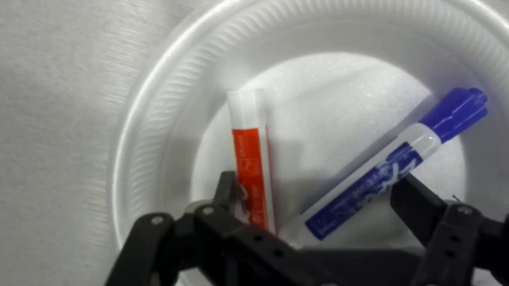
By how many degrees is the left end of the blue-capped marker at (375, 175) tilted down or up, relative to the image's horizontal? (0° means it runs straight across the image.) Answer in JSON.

{"direction": "down", "degrees": 39}

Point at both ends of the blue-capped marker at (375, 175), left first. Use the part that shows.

(287, 247) and (481, 90)

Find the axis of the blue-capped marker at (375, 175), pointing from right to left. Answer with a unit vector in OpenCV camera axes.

x=-0.70, y=0.67, z=0.25

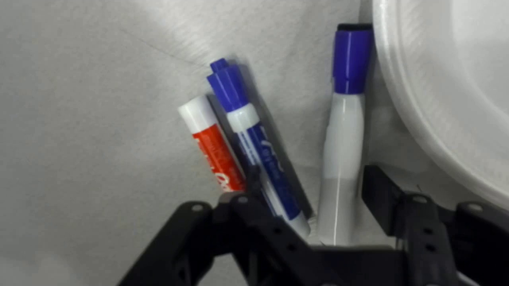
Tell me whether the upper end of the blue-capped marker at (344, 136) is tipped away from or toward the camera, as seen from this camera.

Toward

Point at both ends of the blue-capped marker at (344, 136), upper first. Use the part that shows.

(354, 23) and (334, 246)

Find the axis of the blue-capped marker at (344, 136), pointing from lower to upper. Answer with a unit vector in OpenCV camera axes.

x=-0.03, y=-0.93, z=-0.36

